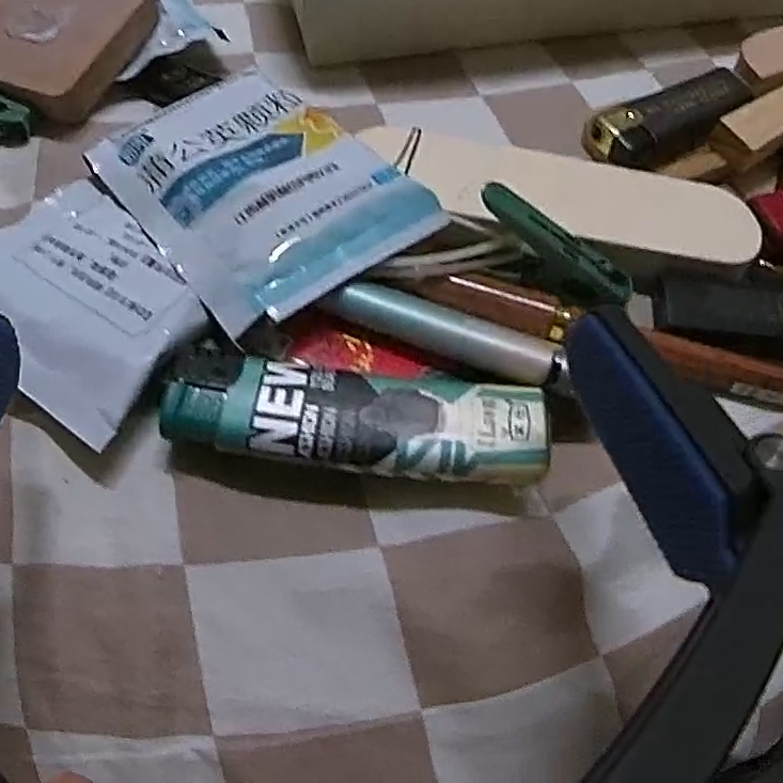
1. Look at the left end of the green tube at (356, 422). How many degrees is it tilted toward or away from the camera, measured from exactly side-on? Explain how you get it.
Ends: left (164, 386); right (551, 442)
Axis, right to left (right, down, forward): (-0.99, -0.14, -0.07)
Result: 2 degrees toward
